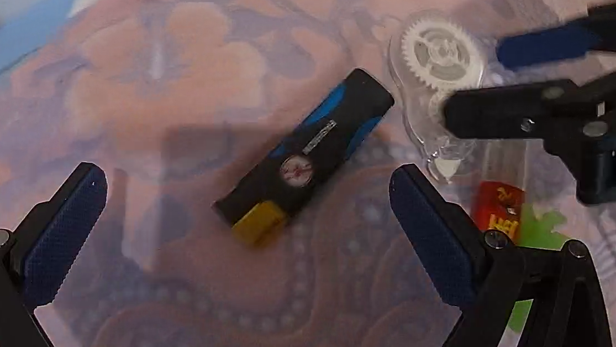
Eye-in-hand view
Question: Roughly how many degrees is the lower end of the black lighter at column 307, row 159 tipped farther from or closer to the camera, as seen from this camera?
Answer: 18° closer

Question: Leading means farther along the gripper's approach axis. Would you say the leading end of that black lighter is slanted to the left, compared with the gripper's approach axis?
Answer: no

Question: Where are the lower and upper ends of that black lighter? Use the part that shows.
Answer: column 232, row 231 and column 377, row 81

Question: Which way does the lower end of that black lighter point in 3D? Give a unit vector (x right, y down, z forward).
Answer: (-0.66, 0.70, -0.26)

